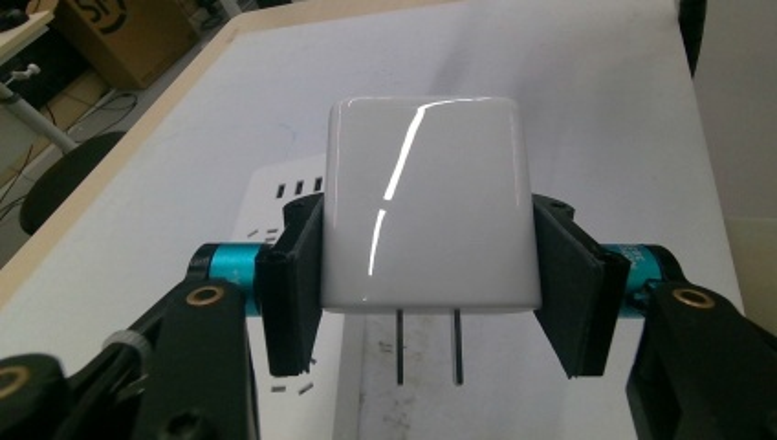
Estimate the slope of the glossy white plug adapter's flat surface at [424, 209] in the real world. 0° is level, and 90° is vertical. 34 degrees
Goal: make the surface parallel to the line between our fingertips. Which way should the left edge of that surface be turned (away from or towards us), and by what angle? Turn it 1 degree towards us
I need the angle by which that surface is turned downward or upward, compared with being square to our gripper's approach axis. 25 degrees up
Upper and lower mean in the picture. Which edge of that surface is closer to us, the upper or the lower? Lower
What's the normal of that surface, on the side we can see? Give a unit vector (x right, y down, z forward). x=-0.02, y=-0.13, z=-0.99
